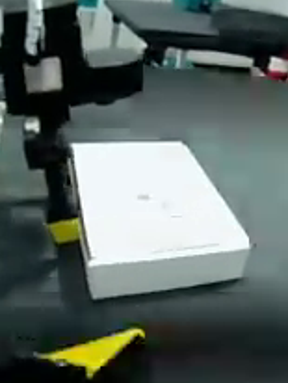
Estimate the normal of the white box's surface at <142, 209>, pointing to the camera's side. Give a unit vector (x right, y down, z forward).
(0.05, -0.83, -0.55)
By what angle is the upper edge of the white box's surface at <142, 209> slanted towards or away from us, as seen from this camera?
54° away
